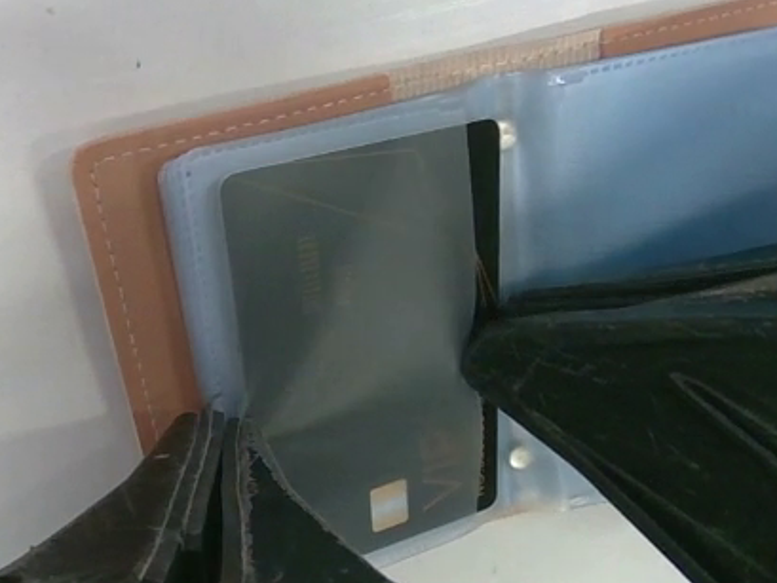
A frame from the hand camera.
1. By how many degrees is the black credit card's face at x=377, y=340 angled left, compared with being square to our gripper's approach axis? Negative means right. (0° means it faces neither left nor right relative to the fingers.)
-23
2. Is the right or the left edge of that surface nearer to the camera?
Left
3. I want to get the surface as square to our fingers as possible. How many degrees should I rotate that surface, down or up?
Turn it down by 31 degrees
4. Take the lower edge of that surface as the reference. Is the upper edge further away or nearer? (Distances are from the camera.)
Nearer
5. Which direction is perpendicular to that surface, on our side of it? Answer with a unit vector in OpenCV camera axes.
(0.47, 0.27, -0.84)
